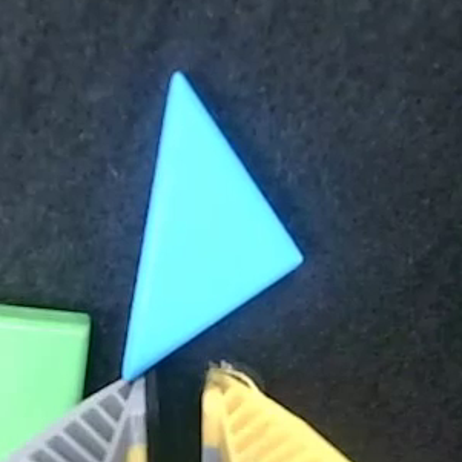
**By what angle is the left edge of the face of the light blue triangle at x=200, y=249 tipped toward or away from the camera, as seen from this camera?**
4 deg toward

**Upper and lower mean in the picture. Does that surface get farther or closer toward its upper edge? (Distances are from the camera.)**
Closer

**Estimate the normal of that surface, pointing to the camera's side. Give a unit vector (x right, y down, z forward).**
(0.12, 0.14, -0.98)

